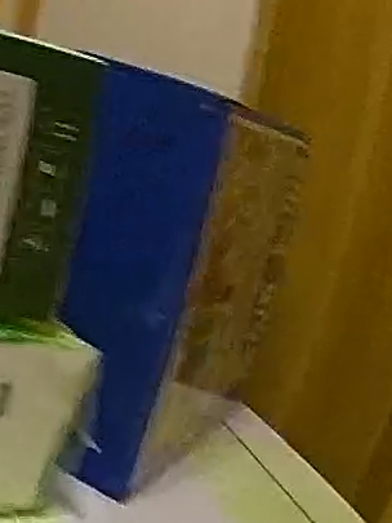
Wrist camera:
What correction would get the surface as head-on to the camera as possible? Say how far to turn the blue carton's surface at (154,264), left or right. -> turn it 14 degrees right
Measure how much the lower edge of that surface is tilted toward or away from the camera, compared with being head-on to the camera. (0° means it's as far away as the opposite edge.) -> 6 degrees away
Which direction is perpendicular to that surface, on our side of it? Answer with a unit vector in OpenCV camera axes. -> (-0.20, 0.10, -0.97)
